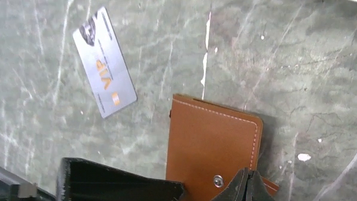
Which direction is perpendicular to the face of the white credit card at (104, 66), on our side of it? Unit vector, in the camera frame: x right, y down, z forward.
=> x=-0.67, y=0.05, z=-0.74
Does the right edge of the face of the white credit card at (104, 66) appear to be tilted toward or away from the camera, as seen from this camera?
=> Toward the camera.
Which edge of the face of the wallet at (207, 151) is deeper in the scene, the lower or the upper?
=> The lower edge.
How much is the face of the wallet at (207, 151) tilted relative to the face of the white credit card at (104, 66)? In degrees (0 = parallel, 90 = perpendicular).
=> 3 degrees.
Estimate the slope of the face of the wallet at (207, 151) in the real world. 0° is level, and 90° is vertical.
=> 3 degrees.
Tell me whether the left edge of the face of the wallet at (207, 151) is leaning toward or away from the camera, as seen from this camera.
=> Away from the camera.
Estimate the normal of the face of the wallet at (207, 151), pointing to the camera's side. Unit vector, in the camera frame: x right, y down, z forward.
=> x=-0.70, y=0.08, z=-0.71
